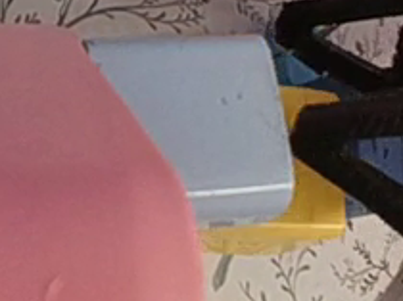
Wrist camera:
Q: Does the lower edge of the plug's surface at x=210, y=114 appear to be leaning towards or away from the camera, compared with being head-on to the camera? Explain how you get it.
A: Normal (right, down, forward): [0.30, -0.31, -0.90]
Result: towards
